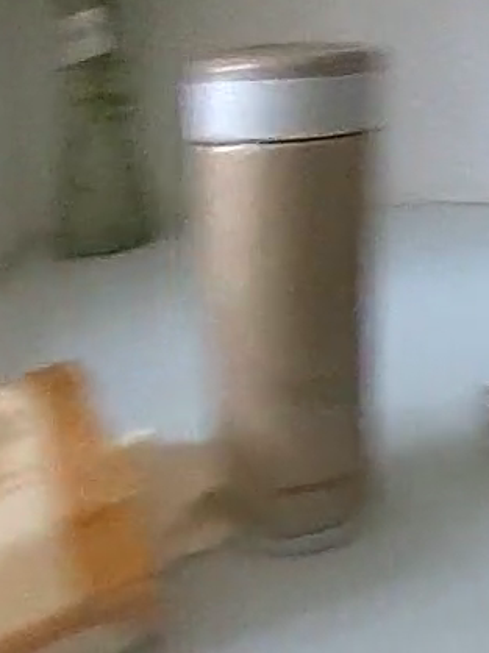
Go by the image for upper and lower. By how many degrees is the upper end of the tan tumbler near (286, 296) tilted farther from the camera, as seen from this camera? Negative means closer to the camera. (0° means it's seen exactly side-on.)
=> -19
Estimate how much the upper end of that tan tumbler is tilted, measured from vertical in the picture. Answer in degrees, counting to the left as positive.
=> 2
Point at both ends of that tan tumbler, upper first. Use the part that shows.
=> (287, 44) and (304, 549)
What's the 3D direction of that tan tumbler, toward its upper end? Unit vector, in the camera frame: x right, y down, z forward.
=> x=-0.09, y=-0.94, z=-0.33
